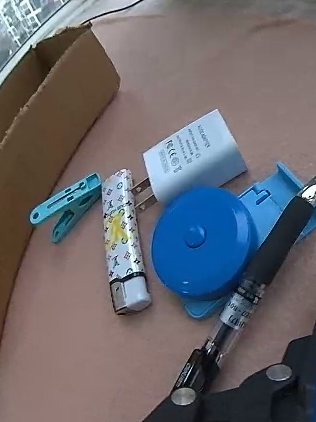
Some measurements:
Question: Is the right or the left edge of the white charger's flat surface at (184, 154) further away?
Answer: The left edge

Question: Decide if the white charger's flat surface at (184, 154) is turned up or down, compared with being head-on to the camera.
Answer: Up

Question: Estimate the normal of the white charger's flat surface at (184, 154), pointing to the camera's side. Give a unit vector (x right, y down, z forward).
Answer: x=-0.51, y=-0.43, z=-0.74

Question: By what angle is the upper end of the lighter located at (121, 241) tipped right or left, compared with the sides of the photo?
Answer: Left by 7 deg

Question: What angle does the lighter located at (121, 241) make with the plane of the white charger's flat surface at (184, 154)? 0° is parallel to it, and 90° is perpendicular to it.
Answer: 0 deg

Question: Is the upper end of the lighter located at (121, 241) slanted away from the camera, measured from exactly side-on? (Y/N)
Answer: Y

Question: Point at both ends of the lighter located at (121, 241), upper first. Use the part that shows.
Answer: (117, 169) and (133, 312)

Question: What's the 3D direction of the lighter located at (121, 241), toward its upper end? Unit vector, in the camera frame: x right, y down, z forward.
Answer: x=-0.14, y=-0.81, z=0.57

